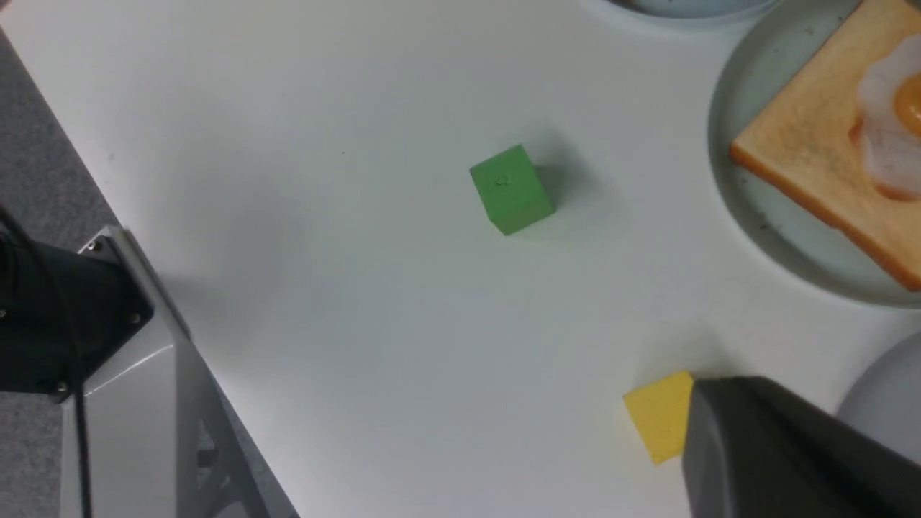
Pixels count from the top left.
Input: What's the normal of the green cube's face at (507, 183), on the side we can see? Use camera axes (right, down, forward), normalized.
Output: (-0.29, -0.20, -0.93)
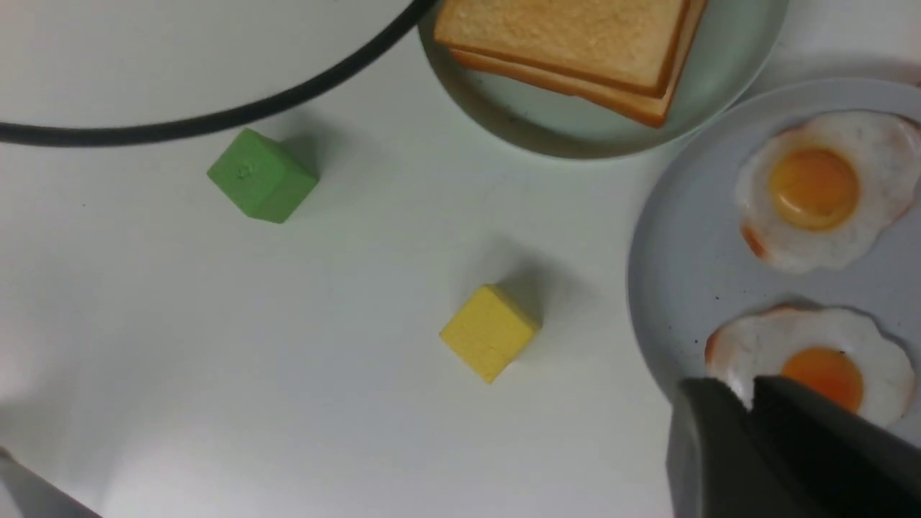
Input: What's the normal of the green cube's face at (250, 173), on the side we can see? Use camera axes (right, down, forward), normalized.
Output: (-0.20, -0.04, -0.98)
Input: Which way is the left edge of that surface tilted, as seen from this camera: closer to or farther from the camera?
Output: Farther
